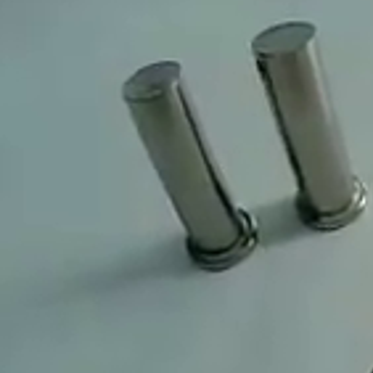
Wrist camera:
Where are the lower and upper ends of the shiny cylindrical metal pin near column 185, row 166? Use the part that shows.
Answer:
column 233, row 263 and column 144, row 66
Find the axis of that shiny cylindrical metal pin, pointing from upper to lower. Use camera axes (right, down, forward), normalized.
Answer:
[0.36, 0.74, 0.57]
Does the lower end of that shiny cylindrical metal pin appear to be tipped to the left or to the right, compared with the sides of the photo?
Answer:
to the right
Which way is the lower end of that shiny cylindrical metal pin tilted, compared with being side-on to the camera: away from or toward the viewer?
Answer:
away from the viewer
